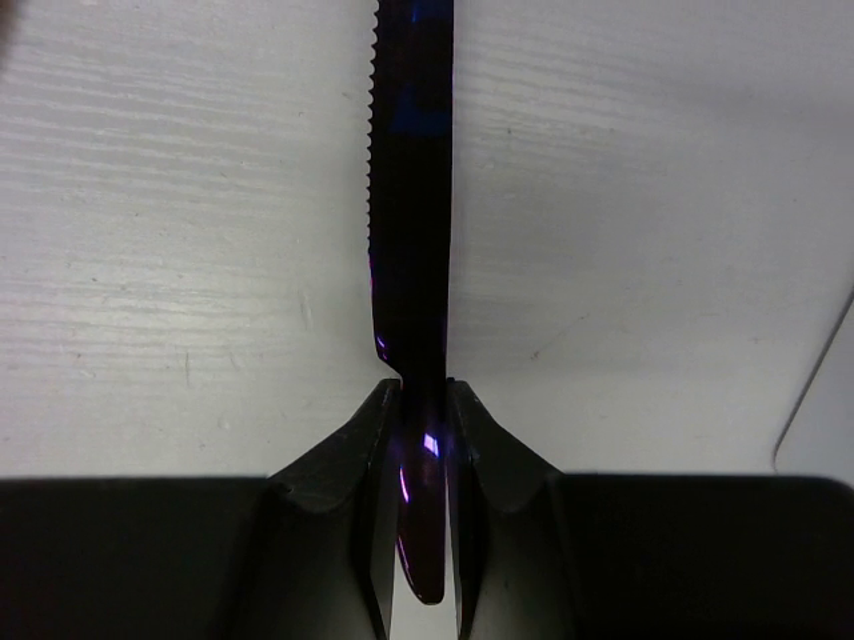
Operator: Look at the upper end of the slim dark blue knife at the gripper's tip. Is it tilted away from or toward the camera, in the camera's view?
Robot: toward
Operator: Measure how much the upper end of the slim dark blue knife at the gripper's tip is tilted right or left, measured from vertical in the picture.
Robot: 3 deg left
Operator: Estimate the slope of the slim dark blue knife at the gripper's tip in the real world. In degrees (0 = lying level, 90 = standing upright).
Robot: 9 deg
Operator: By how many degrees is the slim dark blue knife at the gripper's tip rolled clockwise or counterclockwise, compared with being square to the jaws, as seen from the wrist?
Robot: 2 deg counterclockwise
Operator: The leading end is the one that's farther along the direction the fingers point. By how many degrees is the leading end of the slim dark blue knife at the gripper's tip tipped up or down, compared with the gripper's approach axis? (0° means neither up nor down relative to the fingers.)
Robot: 58 deg up
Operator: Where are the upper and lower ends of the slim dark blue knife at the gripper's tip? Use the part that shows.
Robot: (x=400, y=0) and (x=428, y=603)
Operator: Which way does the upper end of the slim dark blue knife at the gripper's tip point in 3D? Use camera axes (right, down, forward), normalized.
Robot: (-0.04, -0.96, -0.29)
